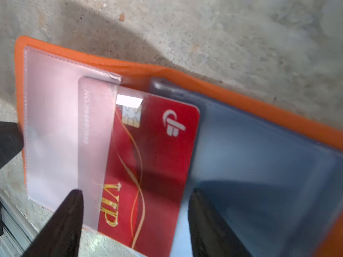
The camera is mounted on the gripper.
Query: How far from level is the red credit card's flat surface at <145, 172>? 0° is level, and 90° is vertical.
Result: 14°.
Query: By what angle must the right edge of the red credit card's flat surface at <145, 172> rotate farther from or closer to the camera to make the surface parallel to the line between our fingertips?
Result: Turn it farther from the camera by 23°.
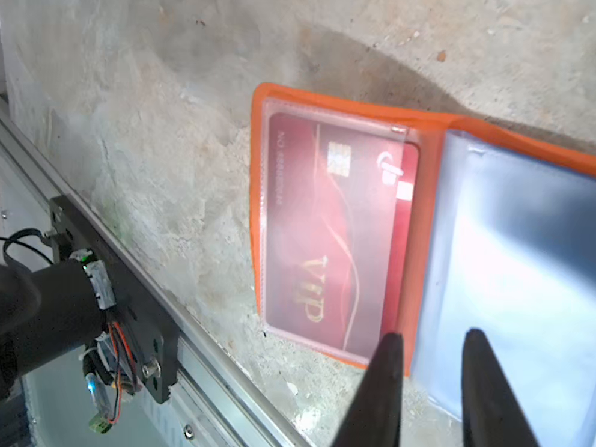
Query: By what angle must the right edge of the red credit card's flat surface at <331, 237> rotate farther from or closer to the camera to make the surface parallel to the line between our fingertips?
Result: Turn it farther from the camera by 13°.
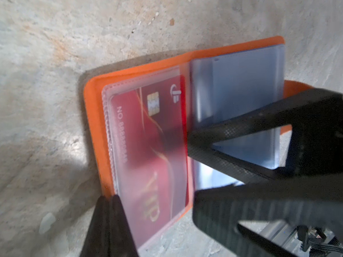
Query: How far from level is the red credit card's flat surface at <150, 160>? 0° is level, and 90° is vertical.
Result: 3°.
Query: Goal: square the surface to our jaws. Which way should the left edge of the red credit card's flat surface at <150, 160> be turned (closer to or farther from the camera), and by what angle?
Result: Turn it farther from the camera by 31°.
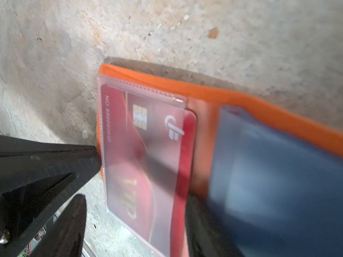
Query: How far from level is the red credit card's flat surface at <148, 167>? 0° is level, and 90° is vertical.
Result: 3°.
